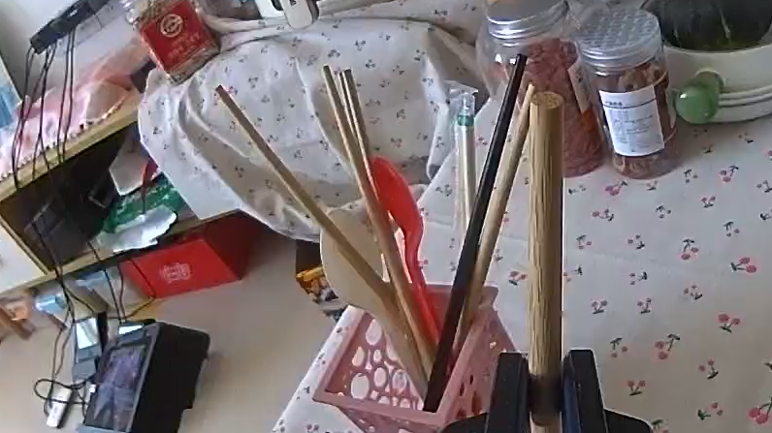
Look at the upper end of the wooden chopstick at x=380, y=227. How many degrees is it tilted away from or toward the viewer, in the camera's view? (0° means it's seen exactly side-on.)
2 degrees toward the viewer
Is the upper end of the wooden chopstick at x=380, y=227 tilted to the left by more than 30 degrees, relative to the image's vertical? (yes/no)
no
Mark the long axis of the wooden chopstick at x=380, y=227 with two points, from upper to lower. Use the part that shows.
x=332, y=63 and x=437, y=387
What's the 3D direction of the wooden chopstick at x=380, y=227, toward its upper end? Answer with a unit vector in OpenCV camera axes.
[-0.31, -0.95, -0.02]
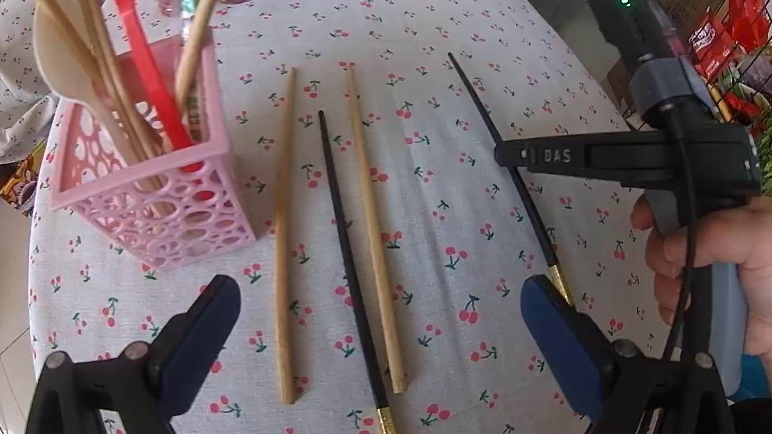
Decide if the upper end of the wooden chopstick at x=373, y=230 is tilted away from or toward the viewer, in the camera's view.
away from the viewer
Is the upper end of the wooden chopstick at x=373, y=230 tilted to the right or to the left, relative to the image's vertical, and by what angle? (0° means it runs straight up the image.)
9 degrees to the left
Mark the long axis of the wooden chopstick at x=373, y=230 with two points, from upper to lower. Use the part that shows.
x=348, y=66 and x=400, y=393
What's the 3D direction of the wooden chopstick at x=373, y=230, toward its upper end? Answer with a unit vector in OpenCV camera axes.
[-0.16, -0.91, 0.37]
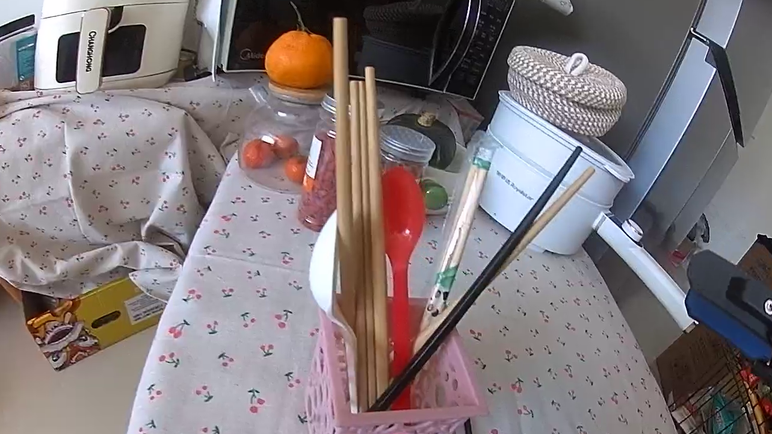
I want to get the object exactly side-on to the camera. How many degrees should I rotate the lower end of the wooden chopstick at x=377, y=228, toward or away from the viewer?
turn it 6 degrees toward the viewer
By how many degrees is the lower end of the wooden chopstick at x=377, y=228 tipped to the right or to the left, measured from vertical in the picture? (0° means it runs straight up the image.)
2 degrees to the right
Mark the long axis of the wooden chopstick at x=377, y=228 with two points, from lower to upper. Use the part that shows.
x=381, y=393 and x=369, y=66
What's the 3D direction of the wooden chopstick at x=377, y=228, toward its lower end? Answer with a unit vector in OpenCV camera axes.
[0.03, 1.00, 0.06]
